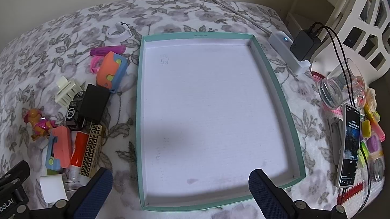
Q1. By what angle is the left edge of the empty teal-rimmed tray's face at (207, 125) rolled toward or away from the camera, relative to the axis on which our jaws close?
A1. 0°

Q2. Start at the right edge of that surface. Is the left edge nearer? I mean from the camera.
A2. Yes

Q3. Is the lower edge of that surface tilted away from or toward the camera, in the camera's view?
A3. Toward

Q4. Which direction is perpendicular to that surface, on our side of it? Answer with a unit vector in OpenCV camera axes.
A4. (0.08, -0.45, -0.89)

